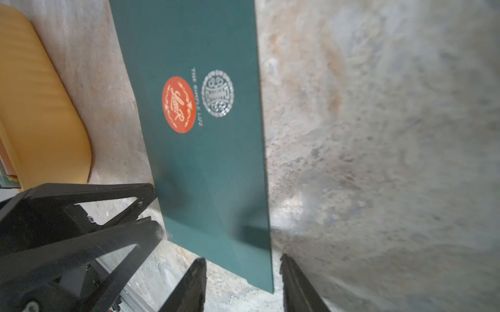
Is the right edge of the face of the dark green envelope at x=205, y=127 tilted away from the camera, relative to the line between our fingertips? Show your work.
Normal (right, down, forward): (-0.52, 0.24, -0.82)
Line between the fingertips: (1.00, 0.01, 0.04)
Result: Nope.
